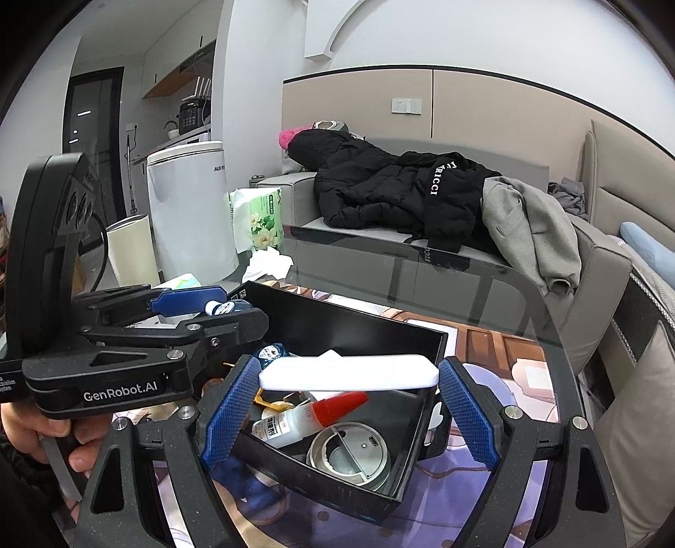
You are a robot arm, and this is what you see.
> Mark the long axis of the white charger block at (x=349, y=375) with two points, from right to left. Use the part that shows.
(x=438, y=368) and (x=259, y=374)
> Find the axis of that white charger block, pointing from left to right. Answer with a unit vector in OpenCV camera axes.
(1.00, -0.04, -0.05)
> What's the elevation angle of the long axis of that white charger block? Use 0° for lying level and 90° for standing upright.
3°.
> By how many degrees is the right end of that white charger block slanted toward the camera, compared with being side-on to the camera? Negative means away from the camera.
1
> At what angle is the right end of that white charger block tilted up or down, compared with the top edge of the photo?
Up by 2°.
